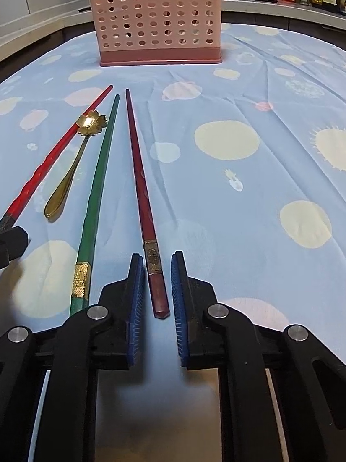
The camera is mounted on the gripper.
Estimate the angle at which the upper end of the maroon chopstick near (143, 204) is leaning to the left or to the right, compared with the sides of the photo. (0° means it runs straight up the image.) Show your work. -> Ends: upper (127, 89); lower (162, 319)
Result: Left by 9 deg
